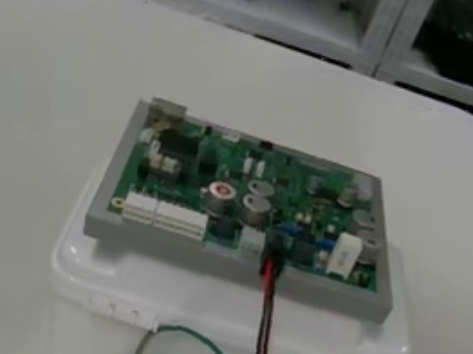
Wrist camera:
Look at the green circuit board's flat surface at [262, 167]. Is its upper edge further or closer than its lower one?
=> further
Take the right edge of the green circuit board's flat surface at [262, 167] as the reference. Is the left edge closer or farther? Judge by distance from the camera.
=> closer
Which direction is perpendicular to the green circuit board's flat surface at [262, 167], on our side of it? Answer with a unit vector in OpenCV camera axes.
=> [0.27, -0.83, -0.49]
